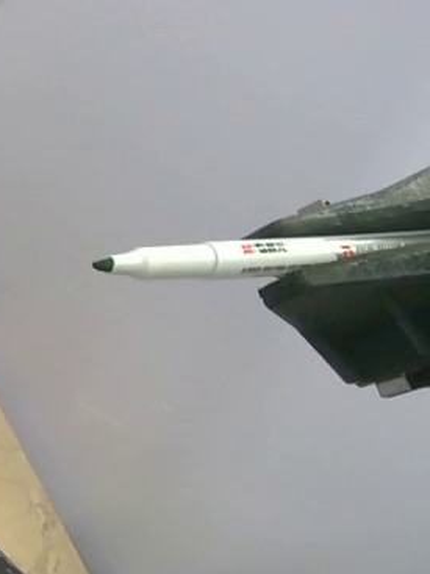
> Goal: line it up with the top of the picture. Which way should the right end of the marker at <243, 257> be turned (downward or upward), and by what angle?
turn it 5 degrees down
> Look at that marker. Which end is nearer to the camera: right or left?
left
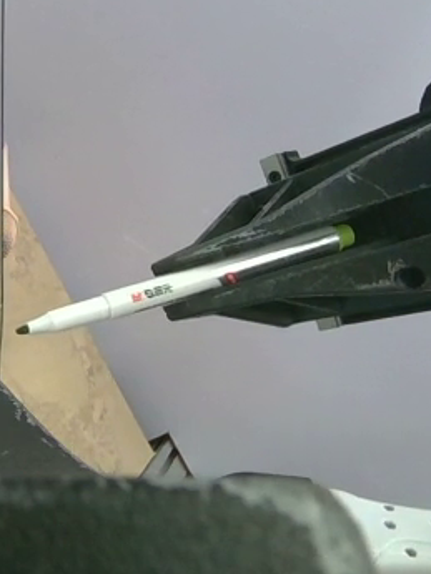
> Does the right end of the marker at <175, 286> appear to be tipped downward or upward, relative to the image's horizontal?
up
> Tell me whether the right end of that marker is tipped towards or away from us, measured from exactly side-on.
away
